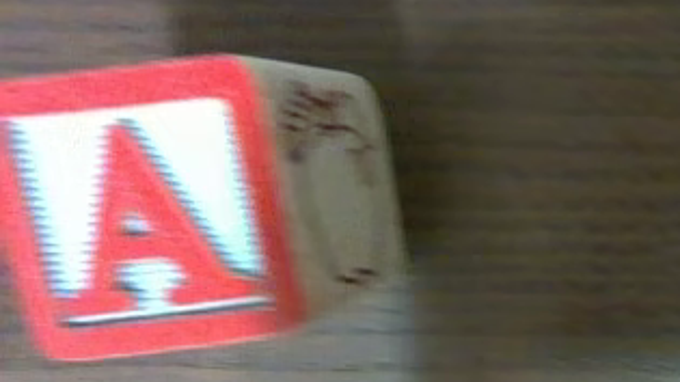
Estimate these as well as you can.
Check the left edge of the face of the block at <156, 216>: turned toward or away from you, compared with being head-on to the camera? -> away
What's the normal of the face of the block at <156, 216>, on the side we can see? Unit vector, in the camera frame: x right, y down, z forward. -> (-0.40, 0.09, -0.91)
